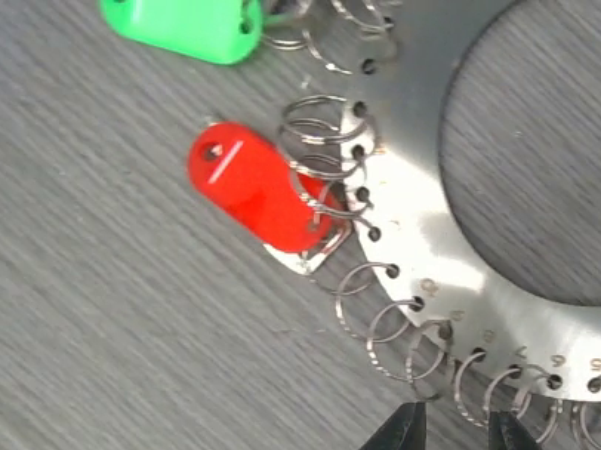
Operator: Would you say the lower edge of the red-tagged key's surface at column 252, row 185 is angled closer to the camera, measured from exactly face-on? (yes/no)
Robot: Yes
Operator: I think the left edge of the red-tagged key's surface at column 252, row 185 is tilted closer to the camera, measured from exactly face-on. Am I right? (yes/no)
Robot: No
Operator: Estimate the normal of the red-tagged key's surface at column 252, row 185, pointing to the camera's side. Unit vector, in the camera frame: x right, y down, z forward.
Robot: x=-0.41, y=-0.27, z=-0.87
